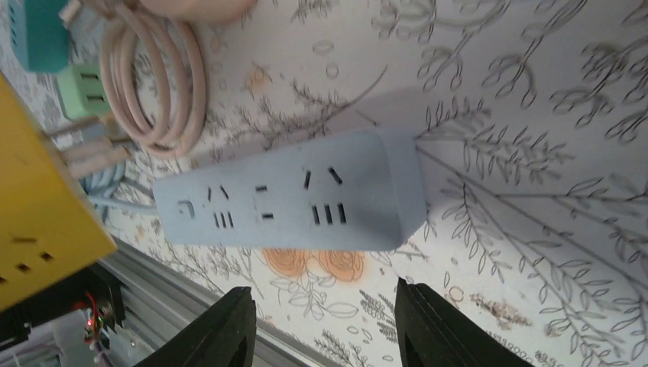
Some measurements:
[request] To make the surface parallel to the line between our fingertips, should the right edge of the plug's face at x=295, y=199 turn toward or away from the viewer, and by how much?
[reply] Turn it away from the viewer by 35°
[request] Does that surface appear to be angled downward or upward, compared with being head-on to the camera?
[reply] Down
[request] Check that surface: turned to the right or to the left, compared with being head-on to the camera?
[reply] Left
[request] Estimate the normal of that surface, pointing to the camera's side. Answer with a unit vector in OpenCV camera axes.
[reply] (-0.60, 0.22, -0.77)
